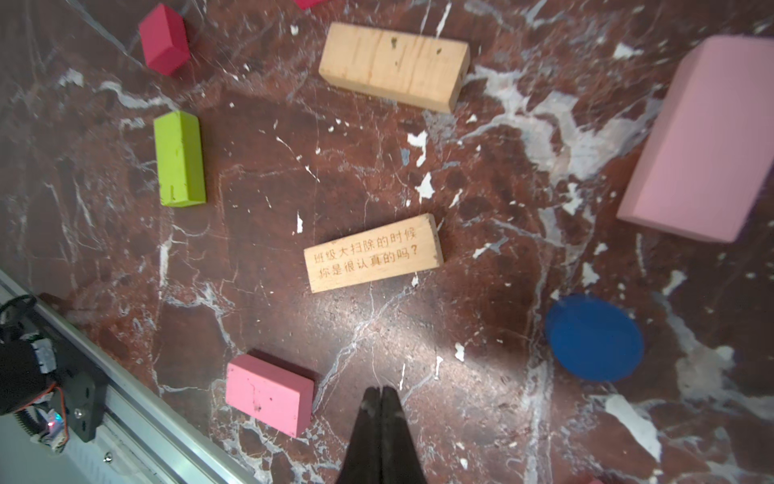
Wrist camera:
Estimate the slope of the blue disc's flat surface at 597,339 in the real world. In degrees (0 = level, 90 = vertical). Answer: 1 deg
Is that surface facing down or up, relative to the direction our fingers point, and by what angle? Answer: 24 deg up
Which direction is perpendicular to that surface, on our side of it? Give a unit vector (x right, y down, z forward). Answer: (-0.32, 0.03, -0.95)
